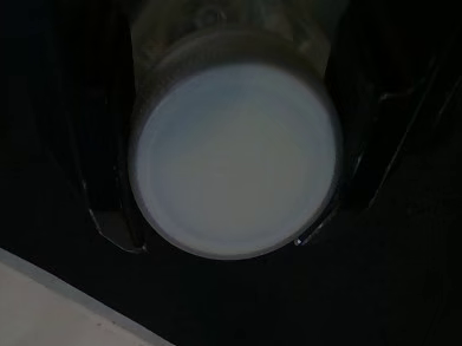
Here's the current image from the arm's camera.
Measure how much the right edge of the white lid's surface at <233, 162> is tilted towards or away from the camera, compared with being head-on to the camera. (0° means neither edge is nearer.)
Away by 5 deg
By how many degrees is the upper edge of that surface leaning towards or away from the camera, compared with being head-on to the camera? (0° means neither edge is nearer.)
Towards by 21 deg
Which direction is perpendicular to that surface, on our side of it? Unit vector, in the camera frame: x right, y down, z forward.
x=0.07, y=0.37, z=-0.93
